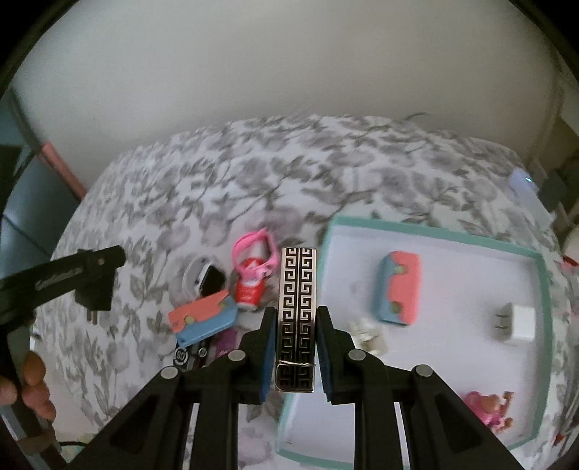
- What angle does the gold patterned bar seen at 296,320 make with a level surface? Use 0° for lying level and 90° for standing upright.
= 10°
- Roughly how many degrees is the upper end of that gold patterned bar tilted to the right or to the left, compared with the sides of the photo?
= 2° right
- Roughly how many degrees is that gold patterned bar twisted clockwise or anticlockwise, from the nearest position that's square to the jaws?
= 2° clockwise
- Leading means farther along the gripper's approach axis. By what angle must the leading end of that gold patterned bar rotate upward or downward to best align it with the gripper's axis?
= turn it 56° down
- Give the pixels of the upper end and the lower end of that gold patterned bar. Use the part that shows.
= 298,247 and 293,392
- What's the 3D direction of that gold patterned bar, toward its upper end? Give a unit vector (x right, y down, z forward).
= x=0.04, y=-0.91, z=0.41
